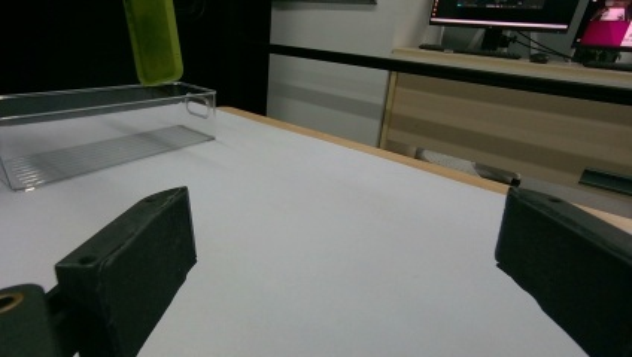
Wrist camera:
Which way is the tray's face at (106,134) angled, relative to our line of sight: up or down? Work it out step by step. Normal (right, down, forward): [0.82, 0.36, -0.45]
Result: Down.
